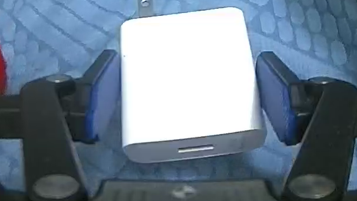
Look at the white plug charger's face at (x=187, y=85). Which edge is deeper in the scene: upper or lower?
upper
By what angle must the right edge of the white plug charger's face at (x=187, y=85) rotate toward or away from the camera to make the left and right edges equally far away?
turn it 7 degrees away from the camera
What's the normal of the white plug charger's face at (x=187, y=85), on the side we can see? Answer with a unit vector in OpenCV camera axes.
x=-0.13, y=-0.33, z=-0.94
